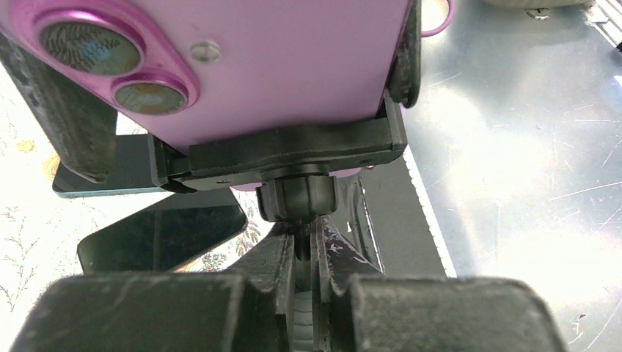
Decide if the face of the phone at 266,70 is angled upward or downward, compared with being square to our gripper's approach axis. downward
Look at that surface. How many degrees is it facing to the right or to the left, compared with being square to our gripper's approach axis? 8 degrees to the right
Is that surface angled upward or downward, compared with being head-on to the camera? downward
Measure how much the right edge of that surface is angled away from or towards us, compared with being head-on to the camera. 5 degrees away from us
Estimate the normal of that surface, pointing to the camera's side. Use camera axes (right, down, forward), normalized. (0.12, 0.93, -0.35)
